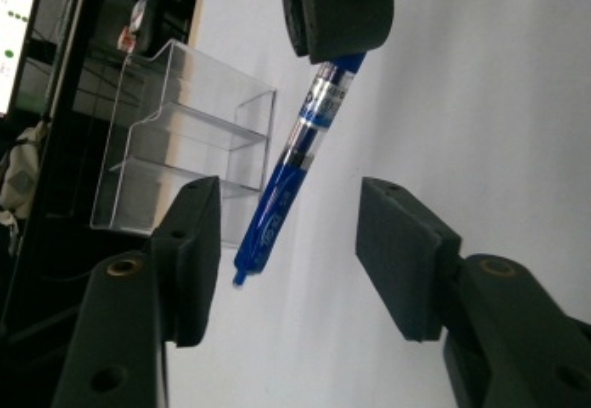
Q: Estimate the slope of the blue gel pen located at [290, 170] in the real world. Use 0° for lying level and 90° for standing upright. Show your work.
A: Ends: upper [347, 46]; lower [238, 286]
Axis, lower to upper (right, down, forward): (0.41, -0.85, -0.34)
Up: (-0.76, -0.20, -0.62)
Result: 4 degrees
